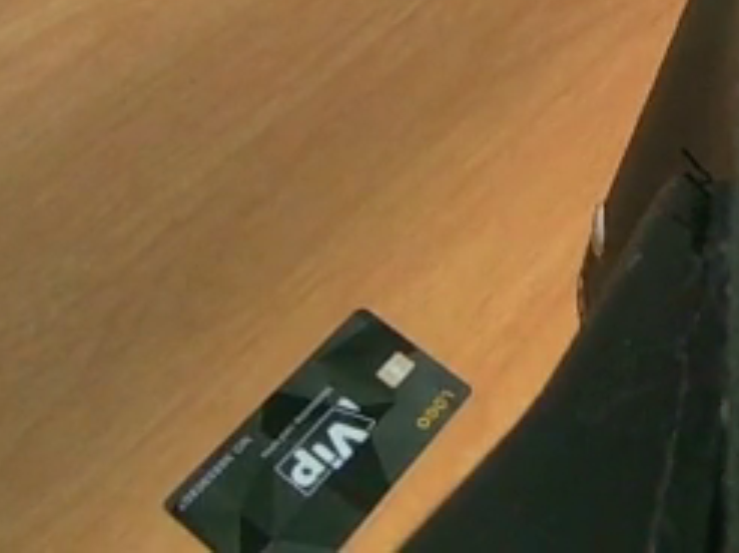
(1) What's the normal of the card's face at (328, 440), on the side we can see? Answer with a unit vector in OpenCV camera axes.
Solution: (-0.01, -0.54, -0.84)
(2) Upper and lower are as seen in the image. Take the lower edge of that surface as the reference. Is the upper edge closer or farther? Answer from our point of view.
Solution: Farther
